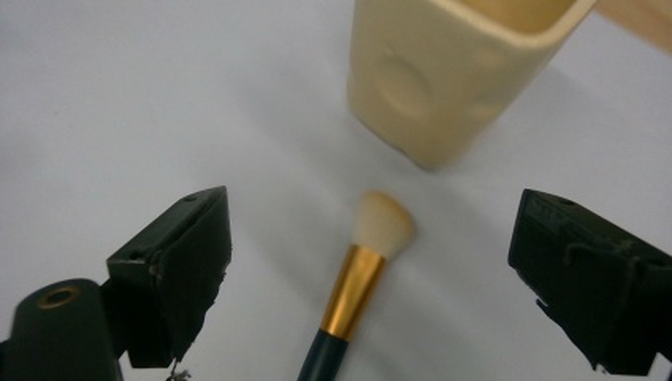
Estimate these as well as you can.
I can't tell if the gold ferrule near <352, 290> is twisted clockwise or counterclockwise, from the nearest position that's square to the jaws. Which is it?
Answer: CW.
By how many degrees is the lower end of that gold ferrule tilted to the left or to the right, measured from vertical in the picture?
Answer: Left by 22°.
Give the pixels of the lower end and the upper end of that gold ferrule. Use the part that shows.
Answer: <334, 335> and <368, 249>
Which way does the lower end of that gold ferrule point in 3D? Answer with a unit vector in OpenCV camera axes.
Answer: [-0.39, 0.88, -0.27]
